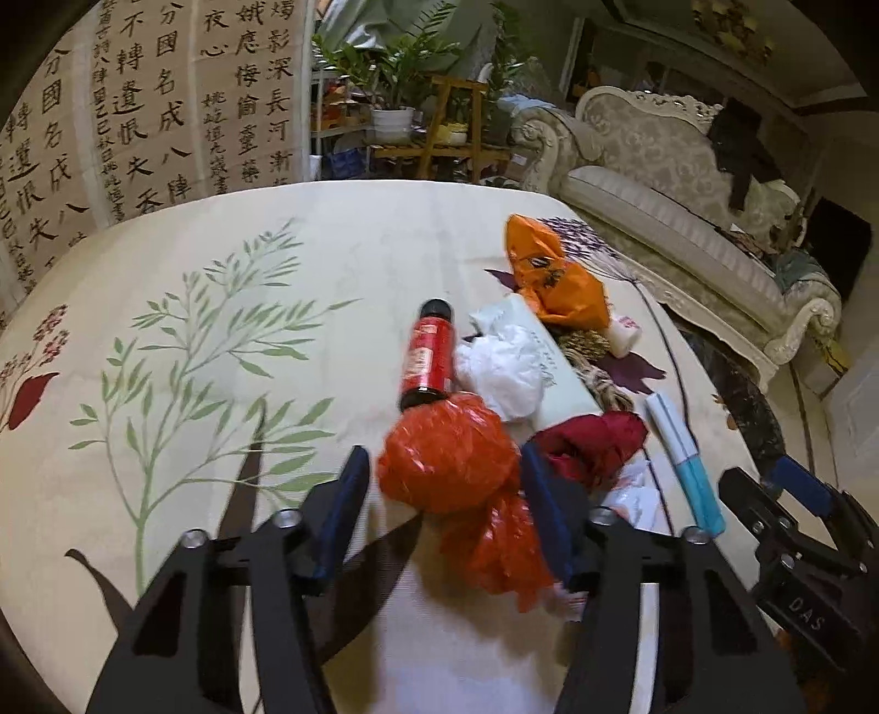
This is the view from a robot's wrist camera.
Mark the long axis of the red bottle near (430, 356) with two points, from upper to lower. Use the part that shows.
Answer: (441, 299) and (419, 414)
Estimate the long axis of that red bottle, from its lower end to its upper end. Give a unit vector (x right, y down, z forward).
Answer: (0.11, -0.70, 0.70)
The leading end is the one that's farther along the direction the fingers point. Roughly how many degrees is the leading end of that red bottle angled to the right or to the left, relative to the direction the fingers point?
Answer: to the right by 7 degrees
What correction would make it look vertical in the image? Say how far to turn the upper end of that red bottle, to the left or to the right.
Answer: turn it to the left by 11 degrees
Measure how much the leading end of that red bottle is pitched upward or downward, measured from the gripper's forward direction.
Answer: upward by 32 degrees
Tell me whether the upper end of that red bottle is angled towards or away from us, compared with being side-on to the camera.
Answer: away from us
